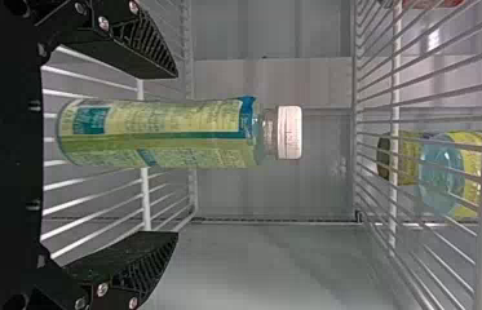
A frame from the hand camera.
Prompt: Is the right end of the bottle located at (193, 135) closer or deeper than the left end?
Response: closer

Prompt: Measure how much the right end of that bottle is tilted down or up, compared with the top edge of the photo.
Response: 0°

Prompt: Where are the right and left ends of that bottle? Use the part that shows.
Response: (301, 136) and (57, 134)

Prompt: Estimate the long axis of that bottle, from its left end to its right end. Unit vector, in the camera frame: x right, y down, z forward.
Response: x=0.99, y=0.01, z=-0.14

